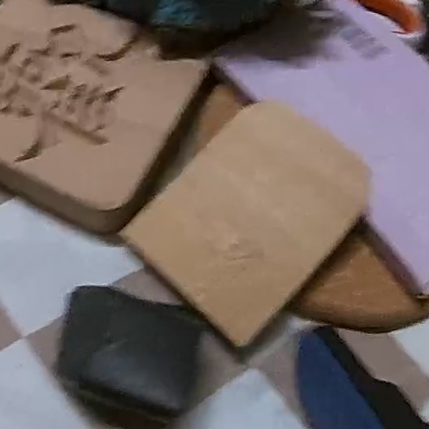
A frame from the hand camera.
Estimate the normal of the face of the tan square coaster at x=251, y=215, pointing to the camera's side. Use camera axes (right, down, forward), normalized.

[-0.06, -0.34, -0.94]

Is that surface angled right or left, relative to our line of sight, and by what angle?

0 degrees

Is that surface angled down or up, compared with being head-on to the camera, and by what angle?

up by 20 degrees

